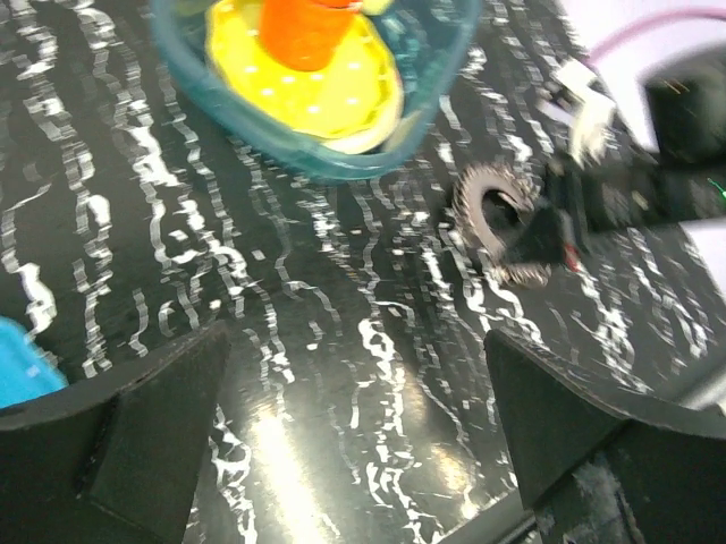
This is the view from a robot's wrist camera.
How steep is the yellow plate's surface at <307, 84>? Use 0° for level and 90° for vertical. 2 deg
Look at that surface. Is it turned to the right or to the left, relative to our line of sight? Right
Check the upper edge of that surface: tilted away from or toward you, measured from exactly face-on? Away
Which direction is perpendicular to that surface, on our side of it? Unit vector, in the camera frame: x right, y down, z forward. [0.38, -0.29, -0.88]
